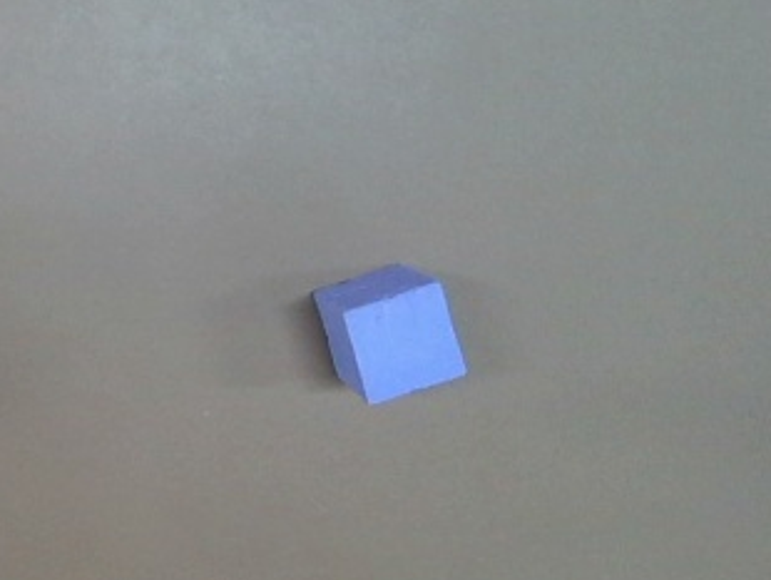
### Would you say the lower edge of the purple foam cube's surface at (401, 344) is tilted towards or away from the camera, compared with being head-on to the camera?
Away from the camera

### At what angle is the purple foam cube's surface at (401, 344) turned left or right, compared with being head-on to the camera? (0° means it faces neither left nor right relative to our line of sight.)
Right by 21 deg

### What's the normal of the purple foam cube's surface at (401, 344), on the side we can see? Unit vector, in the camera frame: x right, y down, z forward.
[0.33, 0.19, -0.92]

